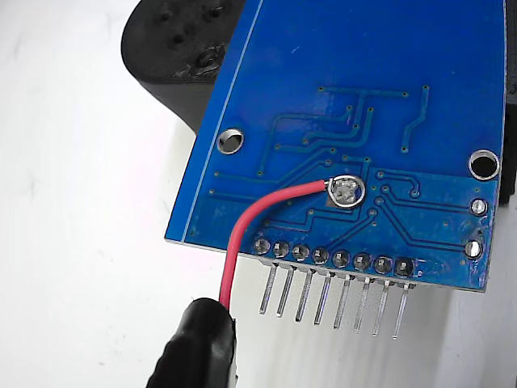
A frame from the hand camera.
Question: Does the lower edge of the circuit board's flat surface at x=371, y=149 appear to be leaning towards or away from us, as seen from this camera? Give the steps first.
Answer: Normal (right, down, forward): (-0.34, -0.38, -0.86)
Result: towards

